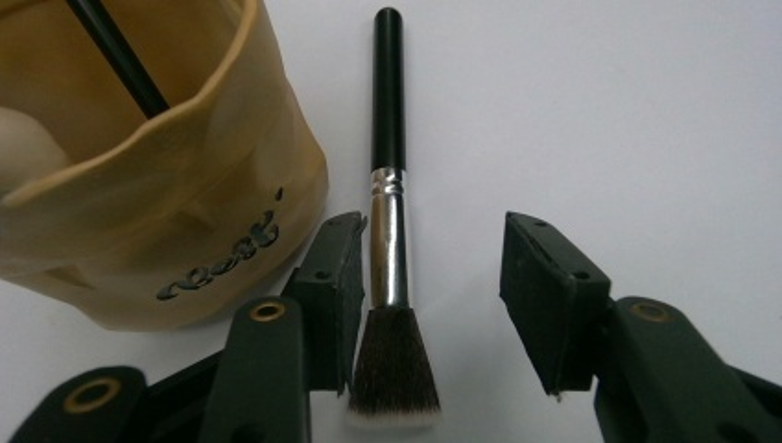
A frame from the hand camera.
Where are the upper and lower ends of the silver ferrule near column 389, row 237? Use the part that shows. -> column 387, row 168 and column 390, row 306
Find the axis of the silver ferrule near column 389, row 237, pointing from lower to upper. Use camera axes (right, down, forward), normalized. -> (-0.03, -0.94, 0.35)
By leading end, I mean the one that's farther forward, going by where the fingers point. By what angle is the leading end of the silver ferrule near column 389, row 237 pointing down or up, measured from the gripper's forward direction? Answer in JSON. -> {"direction": "up", "degrees": 52}
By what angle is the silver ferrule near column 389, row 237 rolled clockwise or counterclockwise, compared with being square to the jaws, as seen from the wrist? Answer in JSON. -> {"direction": "counterclockwise", "degrees": 2}
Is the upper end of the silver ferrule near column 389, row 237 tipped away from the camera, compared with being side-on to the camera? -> Yes
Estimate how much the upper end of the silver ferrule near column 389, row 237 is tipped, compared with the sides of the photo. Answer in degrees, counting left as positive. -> 1
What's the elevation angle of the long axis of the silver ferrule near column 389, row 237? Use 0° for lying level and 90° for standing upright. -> 0°
